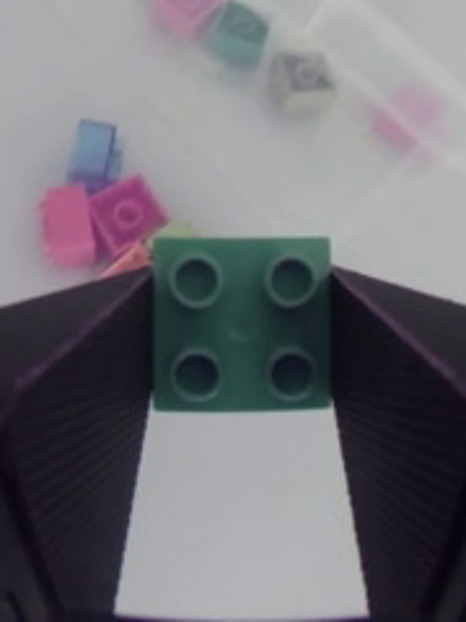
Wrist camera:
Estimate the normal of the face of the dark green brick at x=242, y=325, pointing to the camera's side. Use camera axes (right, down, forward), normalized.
[0.03, 0.10, -0.99]
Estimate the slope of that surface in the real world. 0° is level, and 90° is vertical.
22 degrees
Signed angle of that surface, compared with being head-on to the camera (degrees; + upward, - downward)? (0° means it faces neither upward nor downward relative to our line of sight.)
-7
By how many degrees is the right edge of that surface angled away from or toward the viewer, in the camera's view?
away by 3 degrees
